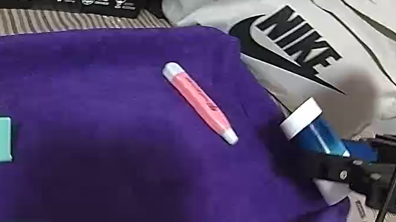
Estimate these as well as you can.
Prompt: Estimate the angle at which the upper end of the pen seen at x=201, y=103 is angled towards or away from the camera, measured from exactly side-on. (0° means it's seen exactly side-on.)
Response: away from the camera by 12 degrees

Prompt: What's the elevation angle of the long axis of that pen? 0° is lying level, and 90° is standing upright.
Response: 1 degree

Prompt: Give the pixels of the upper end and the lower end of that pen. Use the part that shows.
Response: x=165, y=64 and x=236, y=143

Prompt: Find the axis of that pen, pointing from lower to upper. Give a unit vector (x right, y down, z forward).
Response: [-0.66, -0.72, 0.20]

